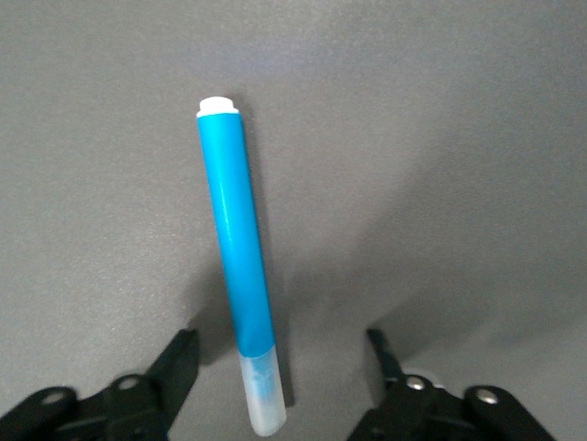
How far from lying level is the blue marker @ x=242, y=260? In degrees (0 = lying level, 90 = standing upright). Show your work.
Ends: lower x=271, y=434; upper x=215, y=96
Axis, upper to lower (right, down, forward): x=0.13, y=0.97, z=0.20
Up: x=-0.05, y=0.17, z=-0.98
Result: 2°
